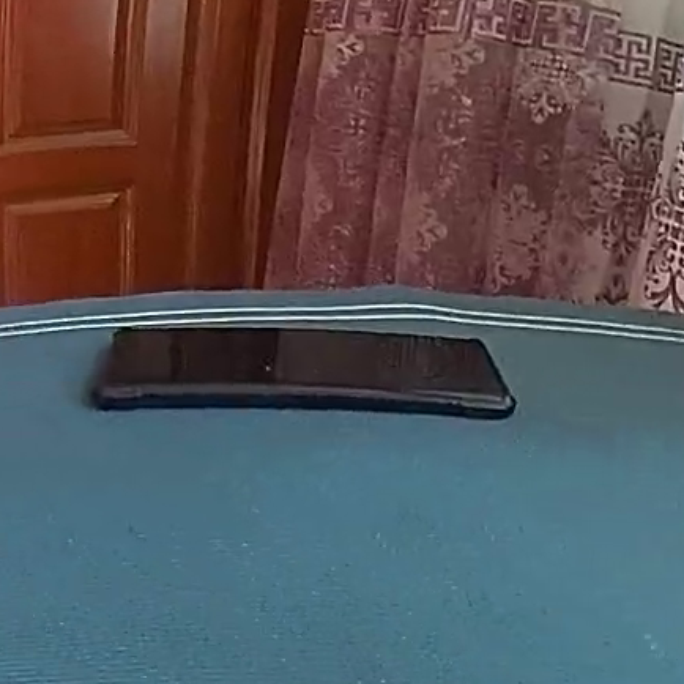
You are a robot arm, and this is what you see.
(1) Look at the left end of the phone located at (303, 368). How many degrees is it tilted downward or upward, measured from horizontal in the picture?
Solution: 1° up
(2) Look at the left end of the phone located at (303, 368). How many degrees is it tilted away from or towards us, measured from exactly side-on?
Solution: 5° towards
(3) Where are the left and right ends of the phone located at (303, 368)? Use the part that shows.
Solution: (90, 371) and (516, 379)
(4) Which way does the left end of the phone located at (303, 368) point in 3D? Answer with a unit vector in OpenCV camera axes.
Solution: [-0.99, -0.05, -0.12]
